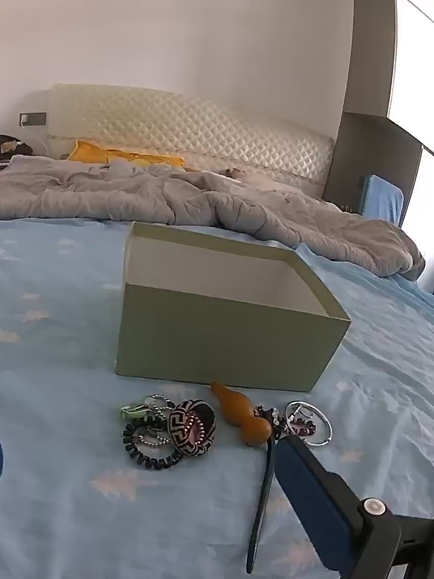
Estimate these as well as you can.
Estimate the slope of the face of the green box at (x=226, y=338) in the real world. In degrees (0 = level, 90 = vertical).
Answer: 89°
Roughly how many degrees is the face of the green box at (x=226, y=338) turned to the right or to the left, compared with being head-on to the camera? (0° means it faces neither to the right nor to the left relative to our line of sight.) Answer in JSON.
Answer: {"direction": "right", "degrees": 13}
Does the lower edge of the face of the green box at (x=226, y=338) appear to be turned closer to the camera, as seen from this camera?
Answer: no
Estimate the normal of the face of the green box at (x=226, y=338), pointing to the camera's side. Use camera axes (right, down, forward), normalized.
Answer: x=0.17, y=0.48, z=-0.86
